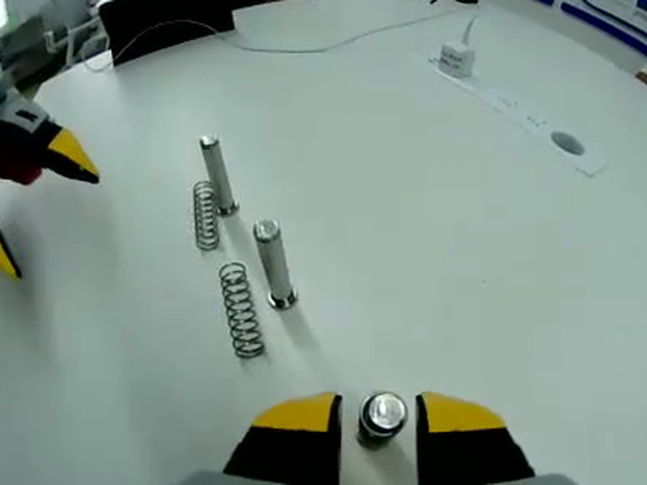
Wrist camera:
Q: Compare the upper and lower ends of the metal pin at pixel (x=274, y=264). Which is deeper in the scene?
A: the lower end
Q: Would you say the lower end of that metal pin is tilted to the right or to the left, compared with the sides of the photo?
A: to the right
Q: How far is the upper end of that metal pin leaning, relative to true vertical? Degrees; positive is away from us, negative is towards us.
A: 0
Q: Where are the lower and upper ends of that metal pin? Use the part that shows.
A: (x=286, y=308) and (x=264, y=220)
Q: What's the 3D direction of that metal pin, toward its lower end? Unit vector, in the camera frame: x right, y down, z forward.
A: [0.03, 0.63, 0.78]
